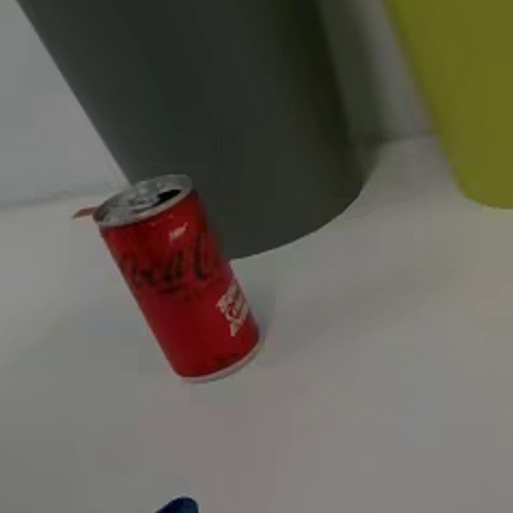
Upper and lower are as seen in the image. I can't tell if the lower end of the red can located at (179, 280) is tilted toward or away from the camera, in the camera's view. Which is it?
away from the camera
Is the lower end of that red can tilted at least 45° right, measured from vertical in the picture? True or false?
false
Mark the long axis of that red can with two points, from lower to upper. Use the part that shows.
(223, 372) and (134, 184)
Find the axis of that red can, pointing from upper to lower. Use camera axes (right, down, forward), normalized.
(0.34, 0.86, 0.38)
